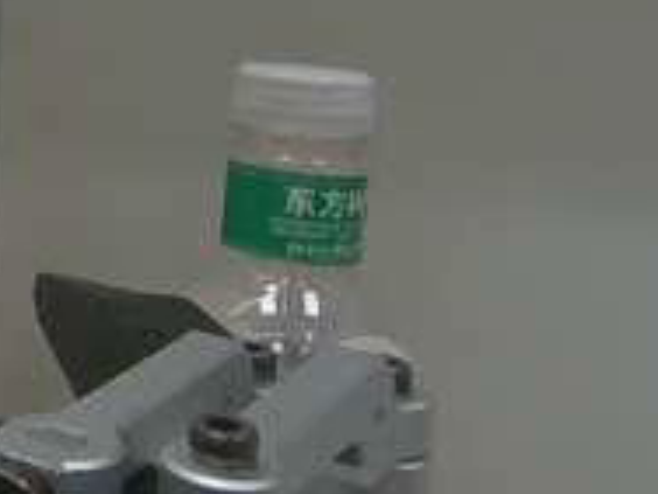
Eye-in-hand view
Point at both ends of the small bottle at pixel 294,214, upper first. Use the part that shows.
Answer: 305,64 and 283,366
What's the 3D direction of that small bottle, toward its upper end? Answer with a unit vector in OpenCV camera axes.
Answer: [0.10, -0.98, -0.15]
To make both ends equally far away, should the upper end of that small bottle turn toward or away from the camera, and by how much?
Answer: turn it 8° away from the camera
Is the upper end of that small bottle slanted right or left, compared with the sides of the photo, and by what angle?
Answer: 4° right
